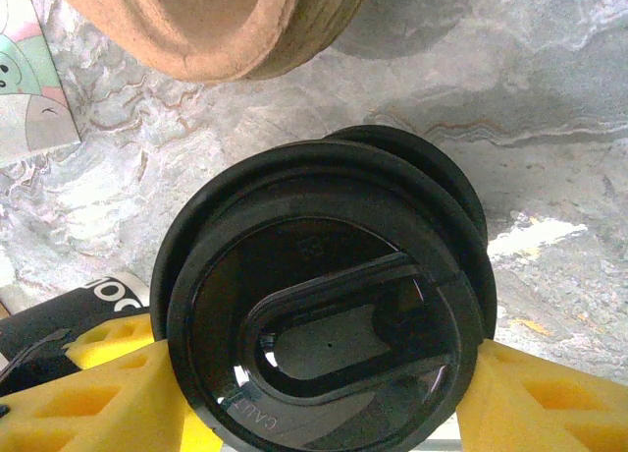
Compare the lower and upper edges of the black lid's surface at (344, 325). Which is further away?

lower

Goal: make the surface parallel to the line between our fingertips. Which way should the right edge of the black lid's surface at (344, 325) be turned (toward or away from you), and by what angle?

turn it 6 deg away from me

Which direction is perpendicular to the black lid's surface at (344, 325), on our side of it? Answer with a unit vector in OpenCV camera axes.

x=-0.11, y=0.24, z=-0.97

